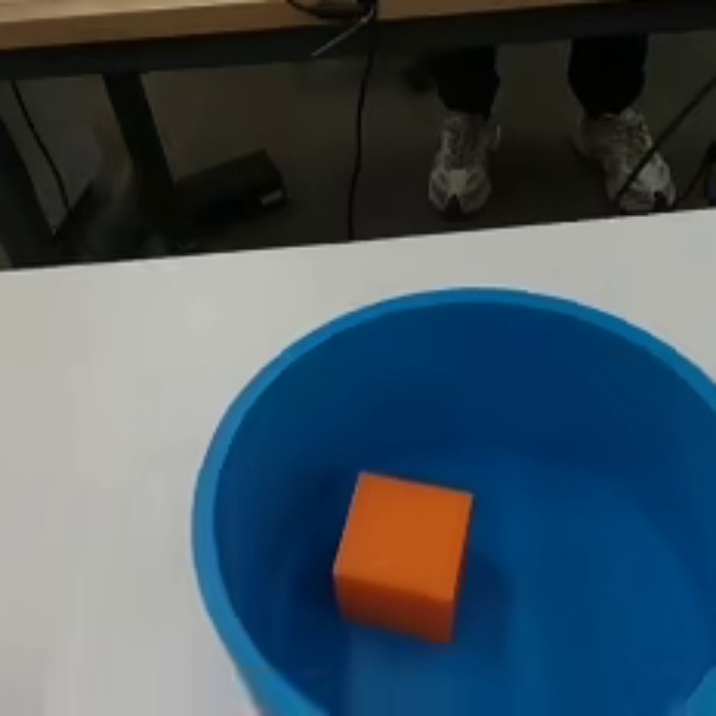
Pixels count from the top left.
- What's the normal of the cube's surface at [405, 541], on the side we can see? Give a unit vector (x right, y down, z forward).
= x=-0.11, y=-0.62, z=-0.78
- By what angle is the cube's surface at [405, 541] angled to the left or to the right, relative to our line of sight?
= to the left by 4 degrees
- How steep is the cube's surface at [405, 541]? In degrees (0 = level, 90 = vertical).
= 2 degrees
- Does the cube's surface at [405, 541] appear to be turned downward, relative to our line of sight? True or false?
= false
